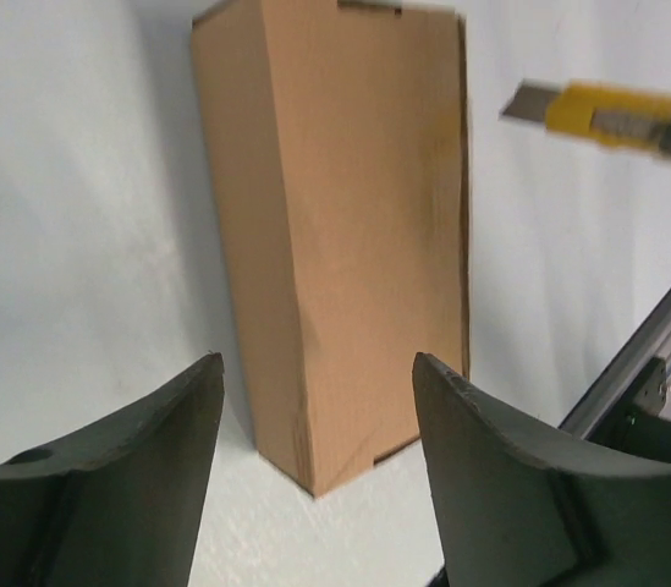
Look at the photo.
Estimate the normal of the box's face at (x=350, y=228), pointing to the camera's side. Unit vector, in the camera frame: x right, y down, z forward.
x=0.60, y=0.16, z=-0.78
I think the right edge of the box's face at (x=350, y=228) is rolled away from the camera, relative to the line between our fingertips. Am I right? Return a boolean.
true
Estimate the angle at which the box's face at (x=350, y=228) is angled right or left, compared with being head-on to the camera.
39° right
